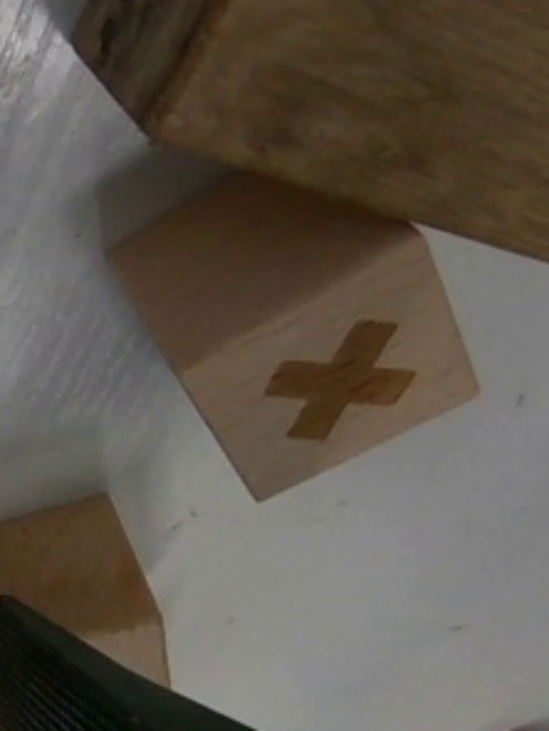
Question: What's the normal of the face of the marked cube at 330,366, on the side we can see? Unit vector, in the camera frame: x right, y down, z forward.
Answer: x=0.38, y=0.59, z=-0.71

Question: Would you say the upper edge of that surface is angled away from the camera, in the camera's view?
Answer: No

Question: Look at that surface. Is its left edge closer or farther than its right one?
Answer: Closer

